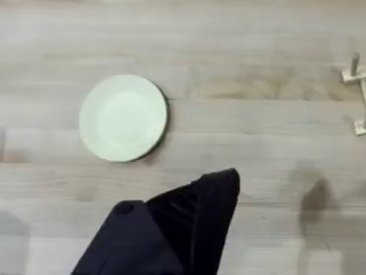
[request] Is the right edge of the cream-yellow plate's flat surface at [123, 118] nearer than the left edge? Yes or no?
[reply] Yes.
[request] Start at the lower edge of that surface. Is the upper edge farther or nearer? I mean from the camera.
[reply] Farther.
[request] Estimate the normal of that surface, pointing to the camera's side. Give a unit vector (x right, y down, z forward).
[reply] [-0.42, -0.19, -0.89]
